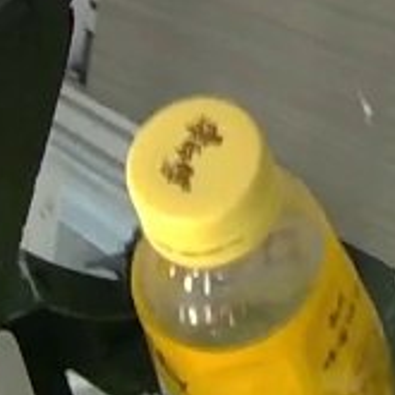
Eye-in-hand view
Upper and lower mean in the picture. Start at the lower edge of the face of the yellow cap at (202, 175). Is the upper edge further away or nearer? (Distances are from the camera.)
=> Further away.
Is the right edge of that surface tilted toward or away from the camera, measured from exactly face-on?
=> Toward.
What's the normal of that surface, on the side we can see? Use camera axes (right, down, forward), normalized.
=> x=-0.16, y=-0.15, z=-0.98
